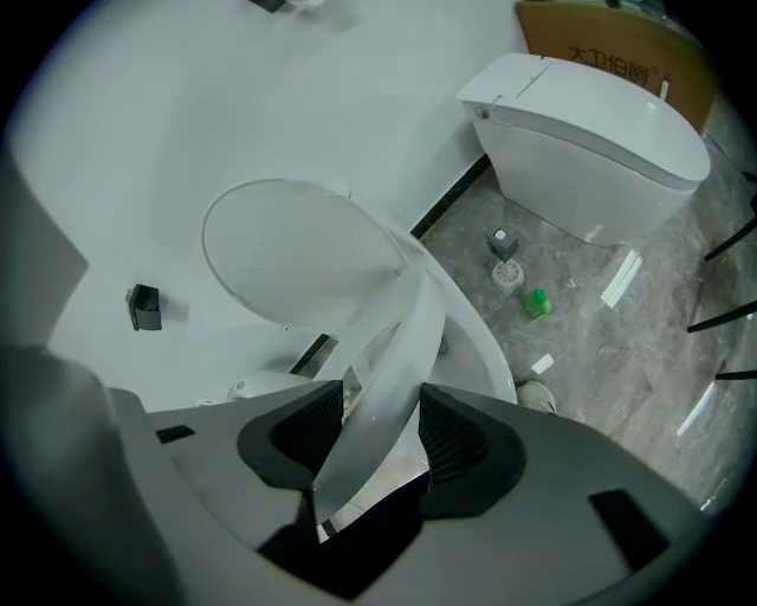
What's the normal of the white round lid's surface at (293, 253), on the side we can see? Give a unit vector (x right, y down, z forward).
[0.30, 0.66, -0.69]
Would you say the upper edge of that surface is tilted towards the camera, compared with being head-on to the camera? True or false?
true
